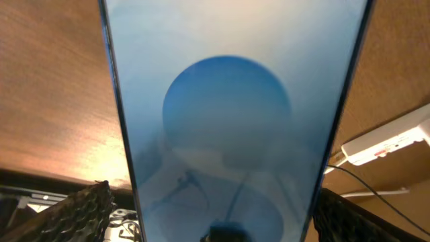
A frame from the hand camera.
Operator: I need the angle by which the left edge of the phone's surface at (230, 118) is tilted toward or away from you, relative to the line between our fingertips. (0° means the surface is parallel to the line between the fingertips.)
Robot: 3° away.
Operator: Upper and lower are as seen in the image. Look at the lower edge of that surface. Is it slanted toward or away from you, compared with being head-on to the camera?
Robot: Away.
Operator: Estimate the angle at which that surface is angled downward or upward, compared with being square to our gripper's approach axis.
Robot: 1° down.
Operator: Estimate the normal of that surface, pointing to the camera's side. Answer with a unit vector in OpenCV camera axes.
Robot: x=-0.05, y=0.45, z=-0.89
